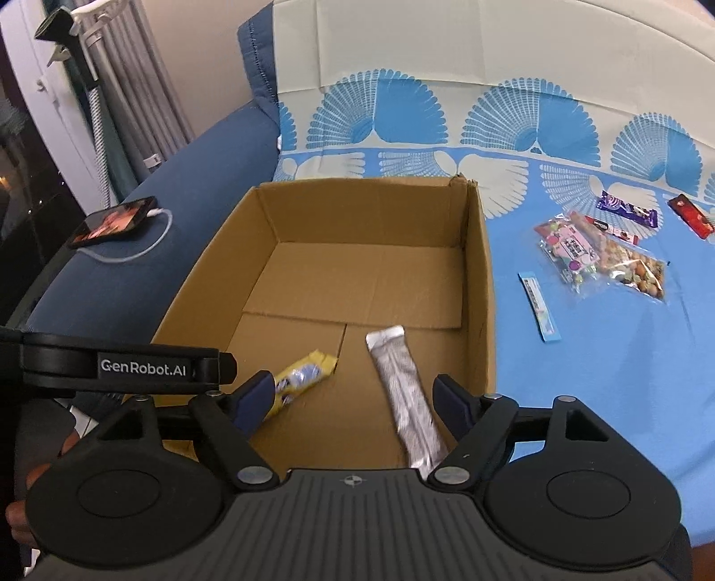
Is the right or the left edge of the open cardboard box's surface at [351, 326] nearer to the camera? right
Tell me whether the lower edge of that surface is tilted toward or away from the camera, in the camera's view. toward
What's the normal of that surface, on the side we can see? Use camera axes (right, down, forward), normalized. (-0.15, -0.66, -0.74)
